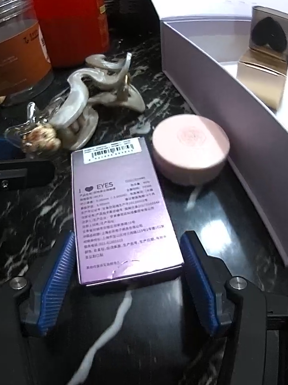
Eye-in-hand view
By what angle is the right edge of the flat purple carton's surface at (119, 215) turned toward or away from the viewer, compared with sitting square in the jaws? Toward the viewer by 6°.
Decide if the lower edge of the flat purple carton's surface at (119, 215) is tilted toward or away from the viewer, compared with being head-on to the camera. Toward the viewer.
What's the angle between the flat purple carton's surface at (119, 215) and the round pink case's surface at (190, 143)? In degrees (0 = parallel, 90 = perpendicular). 2°.
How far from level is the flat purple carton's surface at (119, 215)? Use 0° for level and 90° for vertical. 1°.
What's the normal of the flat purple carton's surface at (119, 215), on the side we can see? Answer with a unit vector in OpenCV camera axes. x=-0.04, y=-0.57, z=-0.82
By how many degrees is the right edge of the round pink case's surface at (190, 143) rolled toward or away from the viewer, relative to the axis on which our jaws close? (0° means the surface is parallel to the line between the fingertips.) Toward the viewer by 7°.
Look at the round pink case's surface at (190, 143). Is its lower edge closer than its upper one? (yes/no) Yes.
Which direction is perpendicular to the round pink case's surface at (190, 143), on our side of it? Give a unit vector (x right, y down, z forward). x=-0.08, y=-0.55, z=-0.83
